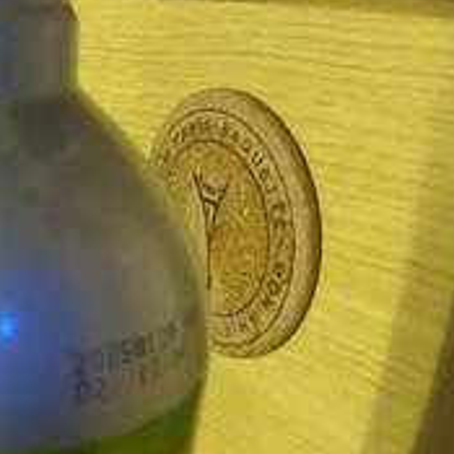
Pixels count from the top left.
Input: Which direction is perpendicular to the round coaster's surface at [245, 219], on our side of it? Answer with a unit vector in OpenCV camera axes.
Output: x=-0.80, y=0.10, z=-0.60
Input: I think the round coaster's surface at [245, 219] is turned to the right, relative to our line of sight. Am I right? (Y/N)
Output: N
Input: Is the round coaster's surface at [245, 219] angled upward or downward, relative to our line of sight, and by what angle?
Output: 9° downward
